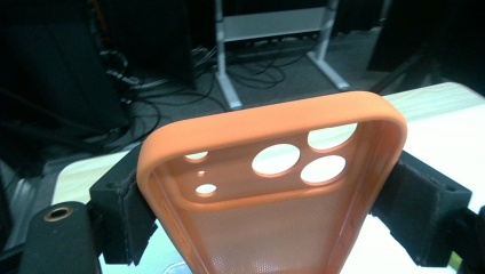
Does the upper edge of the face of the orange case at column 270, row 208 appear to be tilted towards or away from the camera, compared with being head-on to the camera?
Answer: Towards.
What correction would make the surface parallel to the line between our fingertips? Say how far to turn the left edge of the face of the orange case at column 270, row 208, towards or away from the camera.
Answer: Turn it away from the camera by 6°.
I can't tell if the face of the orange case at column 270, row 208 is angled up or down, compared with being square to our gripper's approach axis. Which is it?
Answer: Down.
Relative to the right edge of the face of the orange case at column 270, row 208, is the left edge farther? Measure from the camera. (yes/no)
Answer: No.
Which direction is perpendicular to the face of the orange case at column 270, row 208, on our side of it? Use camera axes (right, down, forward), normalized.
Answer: x=0.11, y=0.58, z=-0.81
